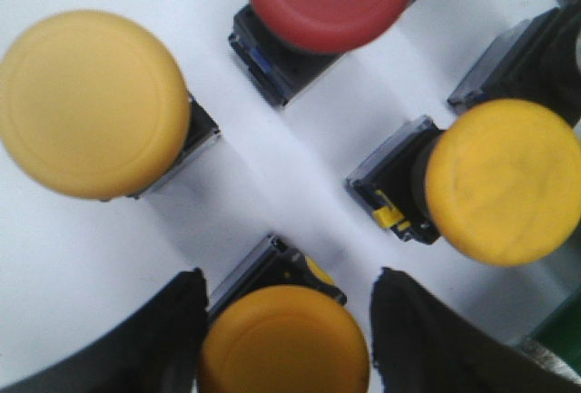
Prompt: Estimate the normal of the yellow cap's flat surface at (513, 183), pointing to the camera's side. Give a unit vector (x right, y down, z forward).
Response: x=0.10, y=0.05, z=-0.99

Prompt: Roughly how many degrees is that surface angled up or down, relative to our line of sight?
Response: down by 2 degrees

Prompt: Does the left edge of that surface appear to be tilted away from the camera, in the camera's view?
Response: no

